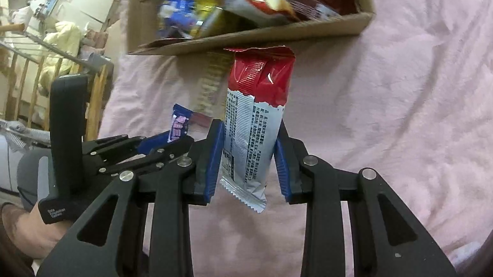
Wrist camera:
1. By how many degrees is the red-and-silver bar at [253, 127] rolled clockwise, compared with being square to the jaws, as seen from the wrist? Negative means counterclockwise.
7
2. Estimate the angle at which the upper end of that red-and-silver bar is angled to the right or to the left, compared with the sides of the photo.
Right by 9 degrees.
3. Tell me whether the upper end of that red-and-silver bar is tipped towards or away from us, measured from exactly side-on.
Towards.
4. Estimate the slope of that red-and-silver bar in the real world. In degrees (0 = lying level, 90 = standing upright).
29 degrees.
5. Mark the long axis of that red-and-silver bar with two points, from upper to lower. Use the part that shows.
[266, 43] and [238, 209]
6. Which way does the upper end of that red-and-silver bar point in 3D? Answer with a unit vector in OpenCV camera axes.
(0.13, -0.83, -0.55)
